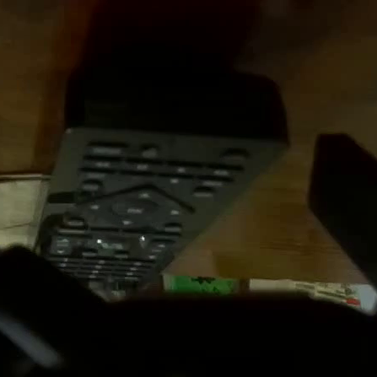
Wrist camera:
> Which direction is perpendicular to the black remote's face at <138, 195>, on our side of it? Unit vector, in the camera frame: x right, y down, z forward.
[0.05, 0.92, -0.40]
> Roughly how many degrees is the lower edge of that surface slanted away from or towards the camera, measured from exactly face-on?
67° away
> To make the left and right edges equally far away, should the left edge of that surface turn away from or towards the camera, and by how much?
turn it 1° away from the camera
